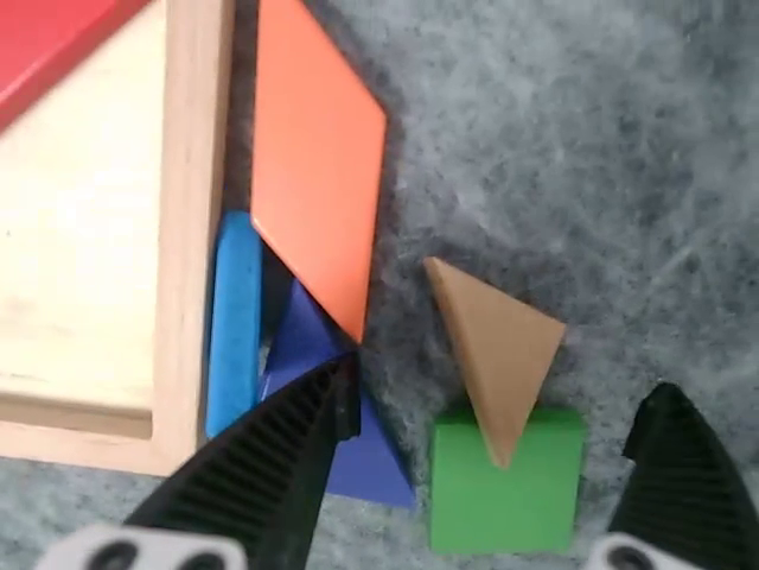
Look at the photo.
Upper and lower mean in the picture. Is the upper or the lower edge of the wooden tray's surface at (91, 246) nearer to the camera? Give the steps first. Normal (right, down, forward): x=-0.07, y=0.29, z=-0.95
Result: Upper
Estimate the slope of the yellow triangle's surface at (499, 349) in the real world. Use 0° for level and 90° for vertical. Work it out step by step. Normal (right, down, forward): x=0.02, y=0.17, z=-0.99
Up: x=0.00, y=0.29, z=-0.96
Result: 7°
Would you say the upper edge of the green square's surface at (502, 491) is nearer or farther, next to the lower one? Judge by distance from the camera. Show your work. Normal (right, down, forward): x=-0.03, y=0.25, z=-0.97
Result: Nearer
